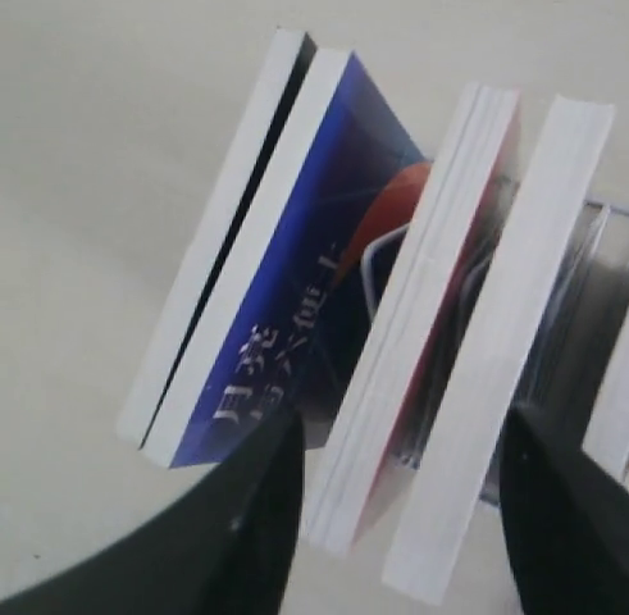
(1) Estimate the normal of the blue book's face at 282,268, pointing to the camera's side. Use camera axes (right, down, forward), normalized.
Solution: (0.83, 0.34, -0.44)
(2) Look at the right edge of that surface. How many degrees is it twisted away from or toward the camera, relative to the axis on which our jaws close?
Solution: away from the camera by 63 degrees
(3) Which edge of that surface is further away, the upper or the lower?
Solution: the lower edge
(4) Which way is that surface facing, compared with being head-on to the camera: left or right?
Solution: right
